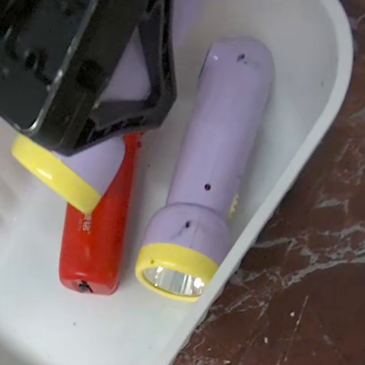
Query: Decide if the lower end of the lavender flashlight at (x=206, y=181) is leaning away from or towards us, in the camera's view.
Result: Towards us.
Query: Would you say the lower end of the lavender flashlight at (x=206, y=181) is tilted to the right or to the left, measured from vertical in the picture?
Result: To the left.
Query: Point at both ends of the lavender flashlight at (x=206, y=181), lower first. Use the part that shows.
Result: (x=170, y=297) and (x=251, y=38)
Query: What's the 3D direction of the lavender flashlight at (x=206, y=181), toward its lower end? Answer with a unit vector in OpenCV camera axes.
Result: (-0.26, 0.81, -0.52)
